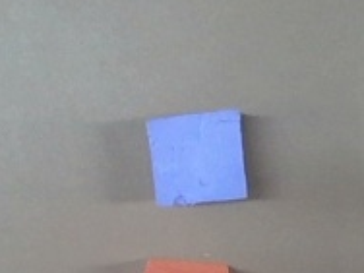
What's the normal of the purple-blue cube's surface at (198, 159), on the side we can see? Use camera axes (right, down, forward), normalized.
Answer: x=0.00, y=0.02, z=-1.00
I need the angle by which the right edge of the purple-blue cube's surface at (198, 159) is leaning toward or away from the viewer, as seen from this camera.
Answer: Away by 1°.
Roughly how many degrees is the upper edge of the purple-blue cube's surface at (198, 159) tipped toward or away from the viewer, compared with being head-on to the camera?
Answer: Toward by 3°.
